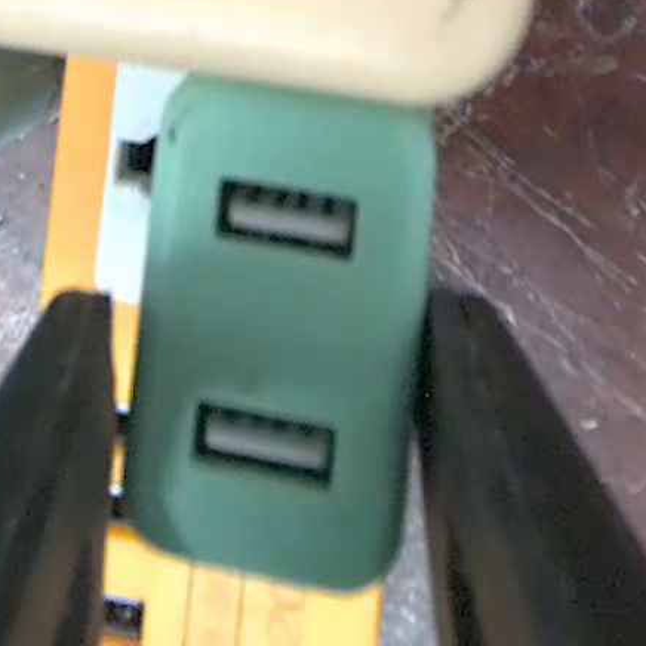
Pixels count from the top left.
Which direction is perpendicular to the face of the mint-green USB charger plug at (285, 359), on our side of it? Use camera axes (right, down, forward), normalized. (-0.06, 0.38, -0.92)
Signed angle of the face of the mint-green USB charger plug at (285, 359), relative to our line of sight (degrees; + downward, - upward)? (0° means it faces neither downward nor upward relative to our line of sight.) 24
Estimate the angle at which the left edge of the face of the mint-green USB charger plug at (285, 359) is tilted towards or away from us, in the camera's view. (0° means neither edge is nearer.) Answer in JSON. {"direction": "away", "degrees": 6}
